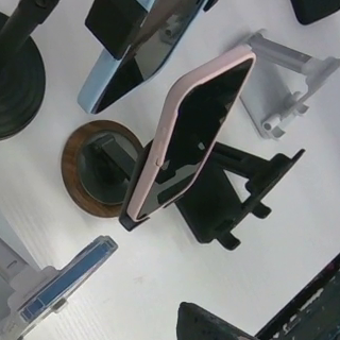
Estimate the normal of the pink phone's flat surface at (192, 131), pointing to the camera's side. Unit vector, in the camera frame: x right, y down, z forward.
(0.70, 0.64, -0.33)
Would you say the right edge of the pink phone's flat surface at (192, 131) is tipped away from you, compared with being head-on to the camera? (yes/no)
Yes.
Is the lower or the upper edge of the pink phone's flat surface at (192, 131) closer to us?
Upper.
